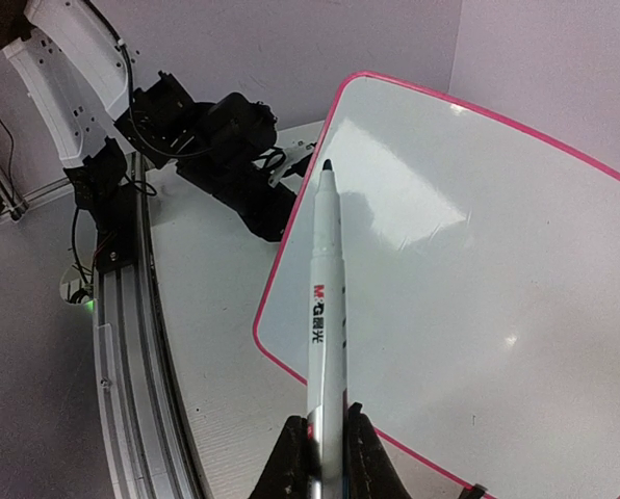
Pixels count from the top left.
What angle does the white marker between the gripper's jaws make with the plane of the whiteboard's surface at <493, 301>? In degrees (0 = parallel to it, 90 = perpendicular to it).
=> 27 degrees
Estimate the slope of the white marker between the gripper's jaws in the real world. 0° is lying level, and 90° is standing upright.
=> 18 degrees
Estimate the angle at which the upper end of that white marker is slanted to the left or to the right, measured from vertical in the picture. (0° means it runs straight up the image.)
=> right by 1 degree
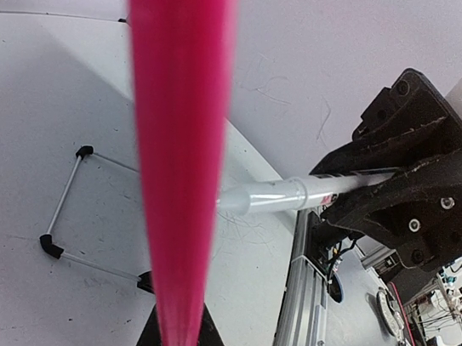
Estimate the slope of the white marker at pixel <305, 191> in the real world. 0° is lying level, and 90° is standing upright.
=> 25 degrees
